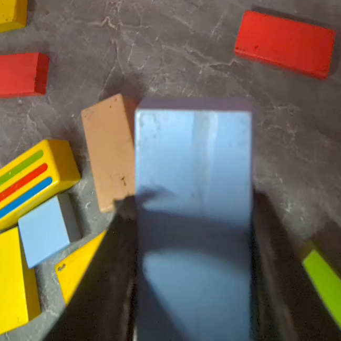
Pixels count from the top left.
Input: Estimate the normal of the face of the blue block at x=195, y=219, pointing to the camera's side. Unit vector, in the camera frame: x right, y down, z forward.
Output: x=-0.08, y=0.28, z=-0.96
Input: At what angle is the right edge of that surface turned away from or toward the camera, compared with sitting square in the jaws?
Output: 2 deg toward the camera.
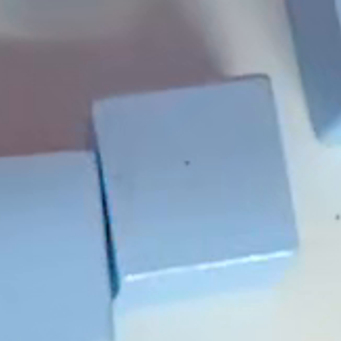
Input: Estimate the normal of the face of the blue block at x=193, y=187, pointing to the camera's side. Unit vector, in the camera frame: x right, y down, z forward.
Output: x=0.10, y=-0.19, z=-0.98
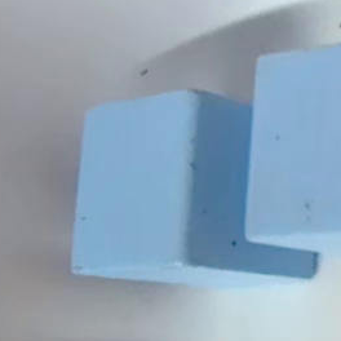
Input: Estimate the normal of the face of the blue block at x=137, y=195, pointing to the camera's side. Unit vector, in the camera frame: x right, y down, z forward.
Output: x=-0.78, y=-0.16, z=-0.60
